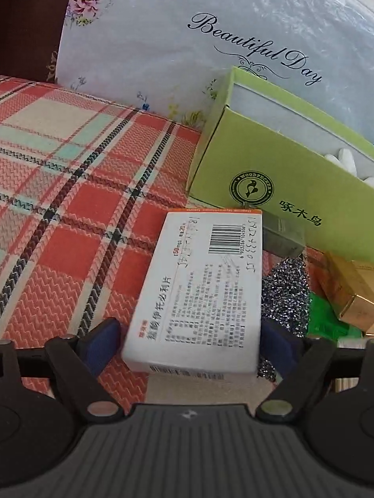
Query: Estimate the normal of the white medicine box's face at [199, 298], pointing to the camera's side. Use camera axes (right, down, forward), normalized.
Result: (-0.13, -0.68, -0.73)
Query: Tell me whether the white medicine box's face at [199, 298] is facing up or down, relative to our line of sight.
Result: Up
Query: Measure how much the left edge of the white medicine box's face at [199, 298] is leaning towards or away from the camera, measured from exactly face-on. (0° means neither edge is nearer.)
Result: Away by 6°
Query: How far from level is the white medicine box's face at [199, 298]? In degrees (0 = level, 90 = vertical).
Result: 27°
